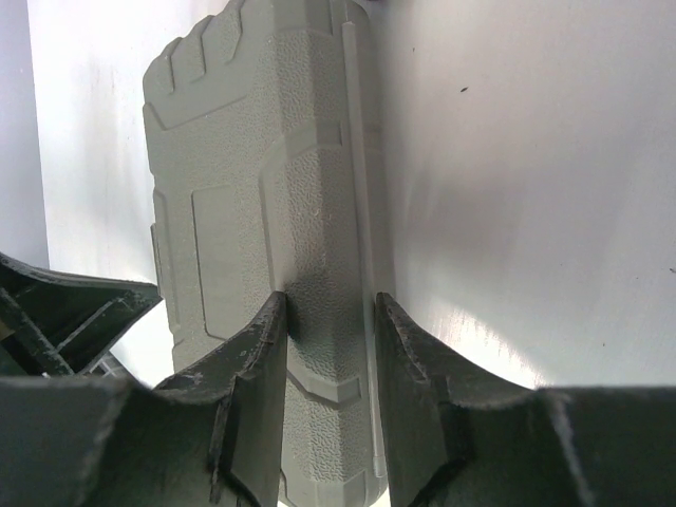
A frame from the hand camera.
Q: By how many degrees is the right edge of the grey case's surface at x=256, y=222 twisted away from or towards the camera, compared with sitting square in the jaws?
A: towards by 42 deg
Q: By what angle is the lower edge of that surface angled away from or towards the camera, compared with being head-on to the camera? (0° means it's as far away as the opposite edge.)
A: away by 7 deg
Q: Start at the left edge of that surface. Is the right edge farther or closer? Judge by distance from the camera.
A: closer
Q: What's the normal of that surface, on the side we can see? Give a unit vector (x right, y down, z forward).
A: x=-0.67, y=0.13, z=-0.73
